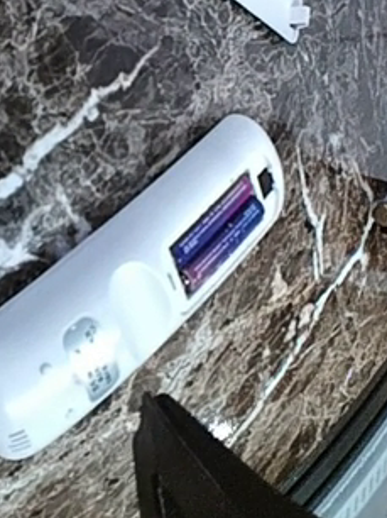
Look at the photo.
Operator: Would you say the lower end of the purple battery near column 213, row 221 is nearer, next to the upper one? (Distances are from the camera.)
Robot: yes
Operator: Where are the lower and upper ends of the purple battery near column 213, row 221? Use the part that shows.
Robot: column 173, row 261 and column 252, row 180
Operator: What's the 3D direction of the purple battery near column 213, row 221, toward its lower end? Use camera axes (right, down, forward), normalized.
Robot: [-0.60, 0.59, -0.54]
